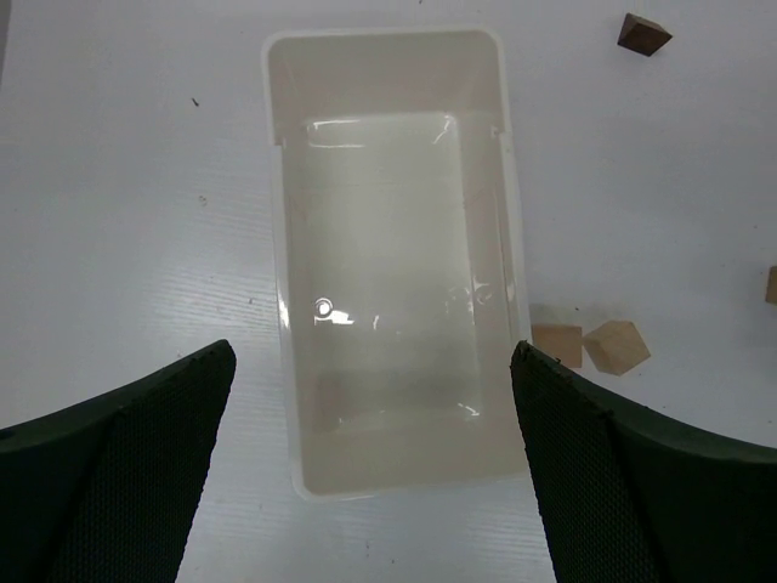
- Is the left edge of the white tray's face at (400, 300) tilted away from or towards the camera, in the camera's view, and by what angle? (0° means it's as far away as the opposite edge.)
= 6 degrees towards
